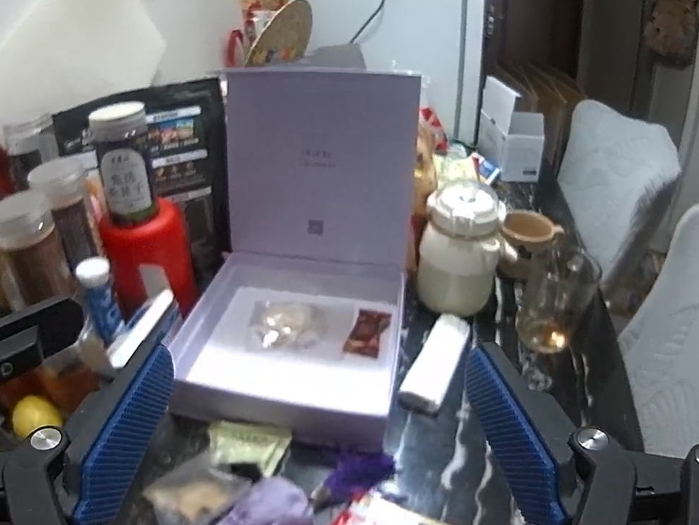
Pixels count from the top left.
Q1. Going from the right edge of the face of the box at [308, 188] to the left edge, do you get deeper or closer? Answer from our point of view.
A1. deeper

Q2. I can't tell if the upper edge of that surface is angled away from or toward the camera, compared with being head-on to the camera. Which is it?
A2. toward the camera

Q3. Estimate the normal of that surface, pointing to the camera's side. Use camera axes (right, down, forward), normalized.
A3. x=-0.15, y=0.44, z=-0.89

